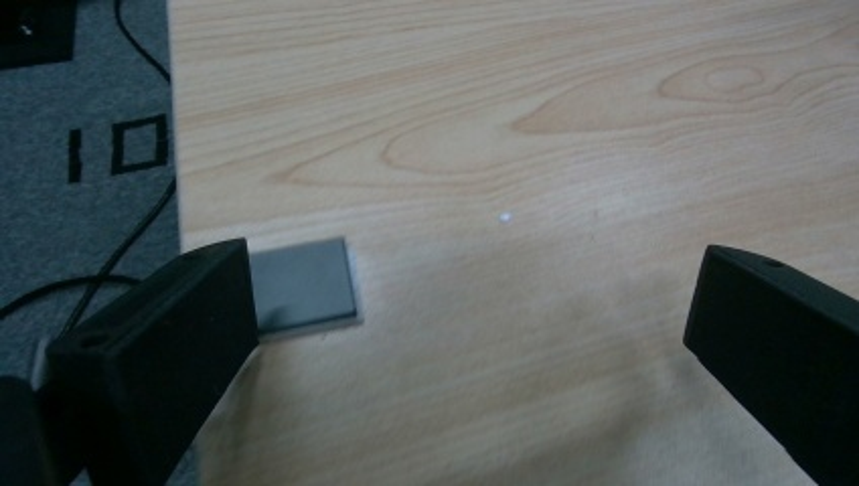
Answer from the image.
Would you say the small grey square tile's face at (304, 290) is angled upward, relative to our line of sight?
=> Yes.
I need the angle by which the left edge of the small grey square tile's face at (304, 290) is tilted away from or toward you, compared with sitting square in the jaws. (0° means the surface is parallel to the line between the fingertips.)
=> Toward by 1 degree.
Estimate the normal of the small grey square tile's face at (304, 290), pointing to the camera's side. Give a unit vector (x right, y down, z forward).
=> [0.02, -0.47, -0.88]
